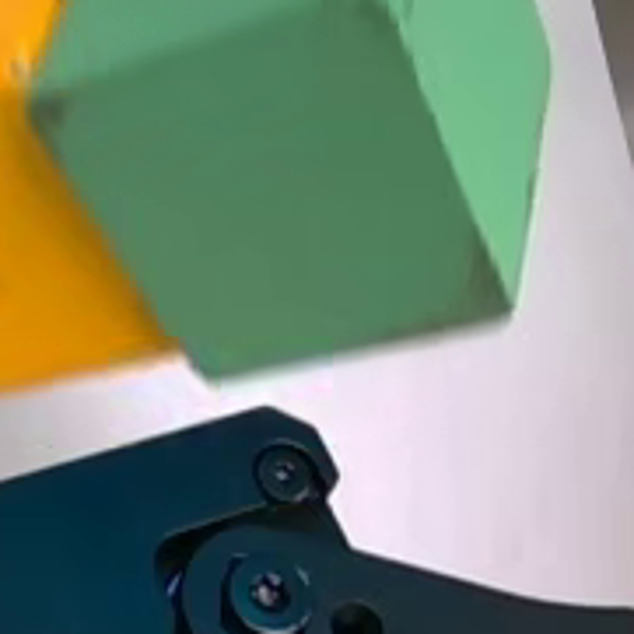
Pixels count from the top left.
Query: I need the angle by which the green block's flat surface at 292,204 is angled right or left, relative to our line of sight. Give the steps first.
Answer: Normal (right, down, forward): x=-0.15, y=0.65, z=-0.75
Result: Left by 12°
